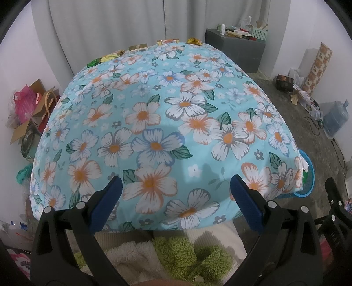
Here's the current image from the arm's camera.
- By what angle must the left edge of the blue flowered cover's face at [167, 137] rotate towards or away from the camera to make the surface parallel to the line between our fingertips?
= Turn it 3° towards the camera
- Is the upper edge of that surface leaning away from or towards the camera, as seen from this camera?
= Away from the camera
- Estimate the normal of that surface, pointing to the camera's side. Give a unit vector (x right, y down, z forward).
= x=-0.04, y=-0.53, z=-0.85
